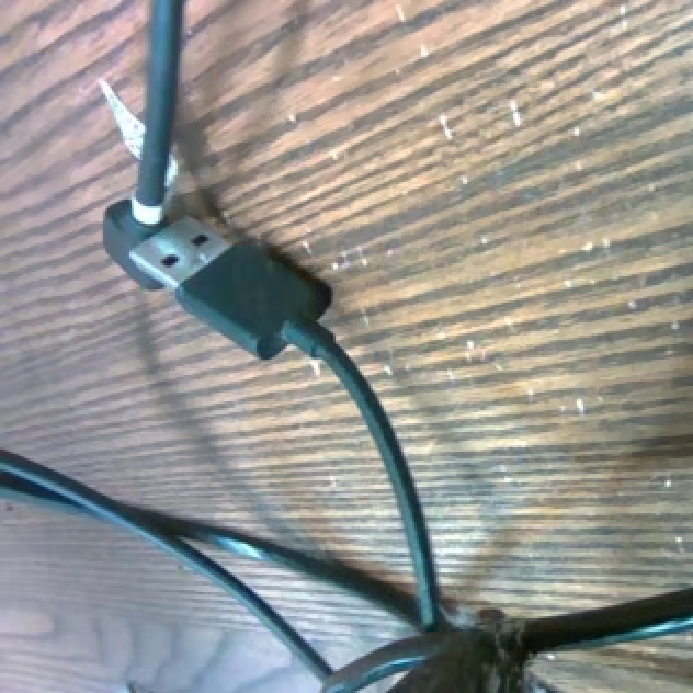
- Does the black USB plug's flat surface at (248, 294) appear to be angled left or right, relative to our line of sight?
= Left.
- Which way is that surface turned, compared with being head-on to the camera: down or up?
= Up.
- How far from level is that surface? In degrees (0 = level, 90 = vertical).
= 55 degrees.
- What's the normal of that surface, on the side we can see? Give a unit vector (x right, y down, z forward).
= x=-0.27, y=-0.36, z=-0.89
